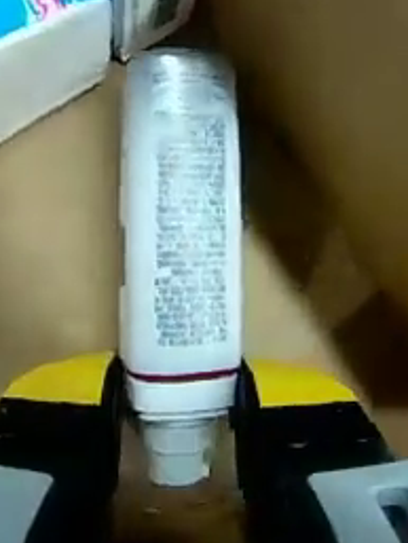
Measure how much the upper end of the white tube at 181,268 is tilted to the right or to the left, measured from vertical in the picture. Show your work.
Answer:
Ends: upper 176,49; lower 183,484
Result: 1 deg to the left
